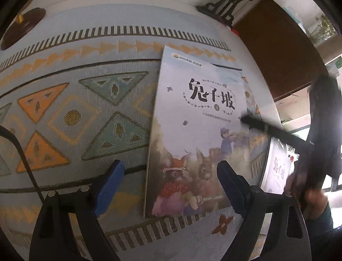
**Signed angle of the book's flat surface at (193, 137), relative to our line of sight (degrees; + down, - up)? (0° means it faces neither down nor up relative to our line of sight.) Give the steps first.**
Normal (right, down, forward): [0.39, -0.22, -0.90]
Result: -12

